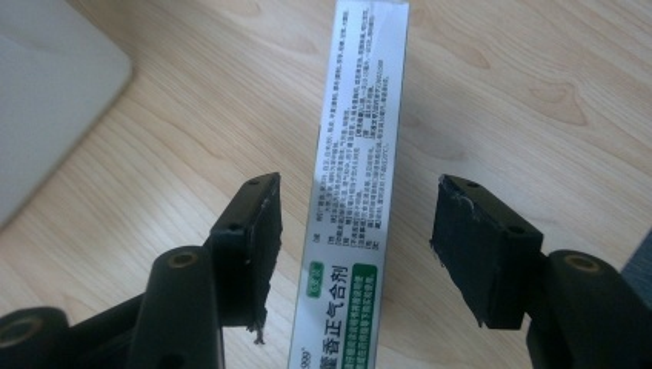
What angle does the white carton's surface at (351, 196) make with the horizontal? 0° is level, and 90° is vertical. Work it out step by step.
Normal (right, down, forward): [-0.07, -0.15, -0.99]
Up: [-0.07, -0.14, -0.99]
Result: 0°.

